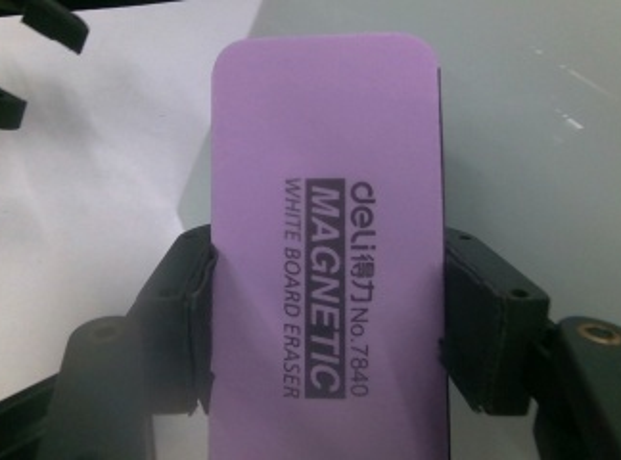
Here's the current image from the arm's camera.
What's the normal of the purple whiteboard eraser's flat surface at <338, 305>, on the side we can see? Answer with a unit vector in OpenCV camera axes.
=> (0.02, -0.08, -1.00)
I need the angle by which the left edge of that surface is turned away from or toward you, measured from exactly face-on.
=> 5° toward me
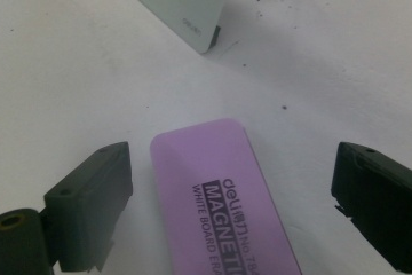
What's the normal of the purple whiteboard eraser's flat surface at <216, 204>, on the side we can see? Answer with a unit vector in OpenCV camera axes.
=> (-0.05, -0.45, -0.89)
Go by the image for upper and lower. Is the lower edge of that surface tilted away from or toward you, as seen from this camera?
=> toward me
